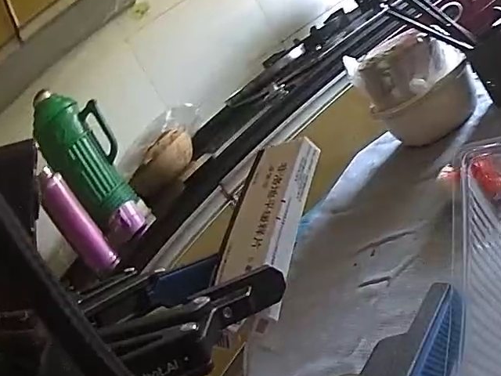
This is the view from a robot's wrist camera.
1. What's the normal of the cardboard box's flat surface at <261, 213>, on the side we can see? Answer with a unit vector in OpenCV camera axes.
[-0.68, -0.51, -0.52]
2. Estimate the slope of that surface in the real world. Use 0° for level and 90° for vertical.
24°
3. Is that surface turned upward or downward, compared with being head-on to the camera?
Upward
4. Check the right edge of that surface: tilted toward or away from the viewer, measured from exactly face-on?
Toward the viewer
